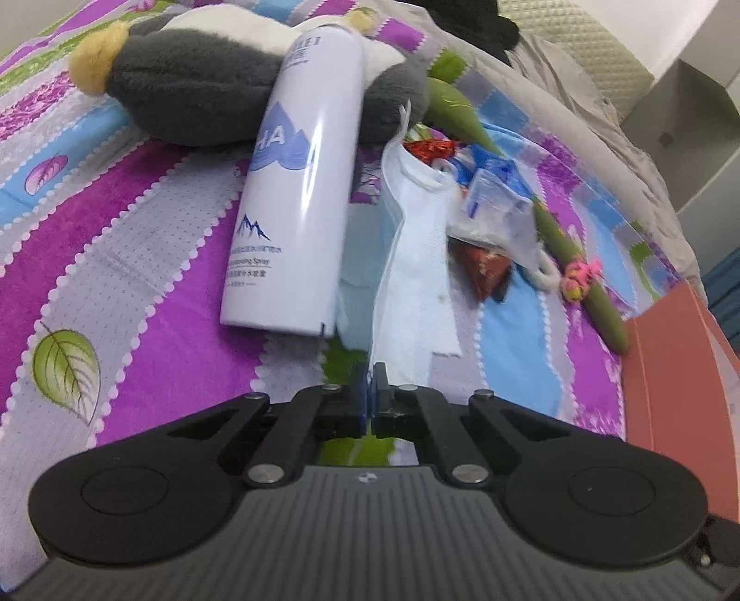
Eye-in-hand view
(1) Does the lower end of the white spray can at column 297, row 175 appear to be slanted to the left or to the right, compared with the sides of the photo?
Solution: To the left.
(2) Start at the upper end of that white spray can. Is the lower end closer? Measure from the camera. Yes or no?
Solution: Yes.
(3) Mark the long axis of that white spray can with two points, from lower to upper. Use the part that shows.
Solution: column 279, row 332 and column 328, row 24
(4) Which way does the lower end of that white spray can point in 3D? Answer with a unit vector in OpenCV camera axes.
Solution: (-0.05, 0.99, -0.16)
